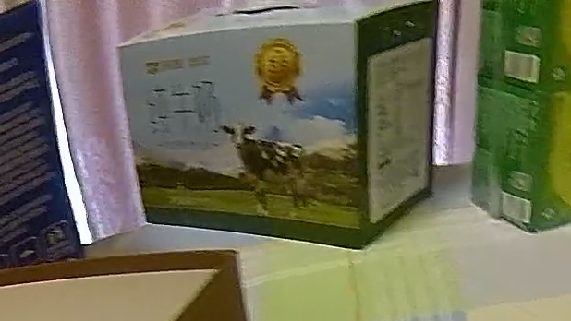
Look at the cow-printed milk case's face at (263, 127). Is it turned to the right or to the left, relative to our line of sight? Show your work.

Normal (right, down, forward): [-0.59, 0.34, -0.73]
Result: left

